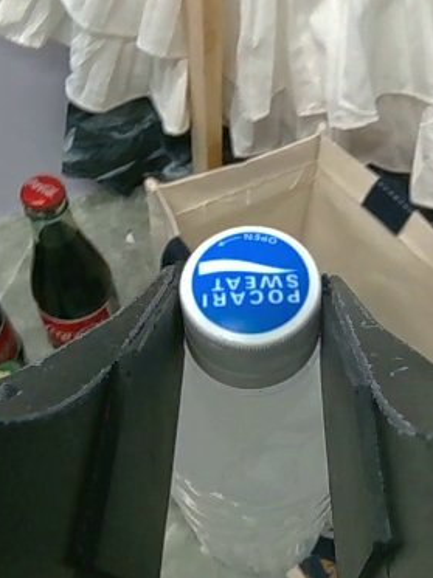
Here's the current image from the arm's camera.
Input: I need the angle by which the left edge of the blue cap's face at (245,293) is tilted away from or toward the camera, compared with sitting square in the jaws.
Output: 1° toward
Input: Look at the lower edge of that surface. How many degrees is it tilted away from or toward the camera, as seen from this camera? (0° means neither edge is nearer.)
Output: 33° toward
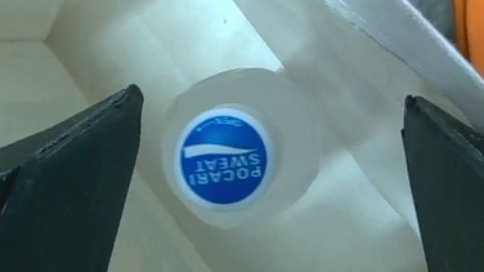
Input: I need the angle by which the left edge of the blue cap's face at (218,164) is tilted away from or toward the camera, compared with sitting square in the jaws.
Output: 2° toward
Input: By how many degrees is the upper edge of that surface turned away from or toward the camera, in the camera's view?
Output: 3° toward
